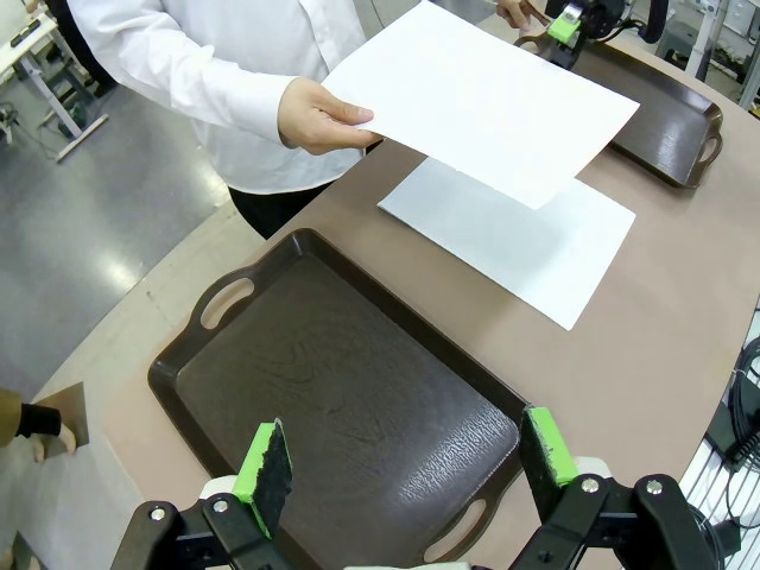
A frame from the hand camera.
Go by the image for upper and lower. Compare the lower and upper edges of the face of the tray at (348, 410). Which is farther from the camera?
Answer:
Upper.
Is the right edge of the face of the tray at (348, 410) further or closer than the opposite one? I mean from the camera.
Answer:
Closer.
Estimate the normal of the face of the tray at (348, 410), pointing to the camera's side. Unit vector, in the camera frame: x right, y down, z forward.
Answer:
[-0.11, -0.45, -0.88]
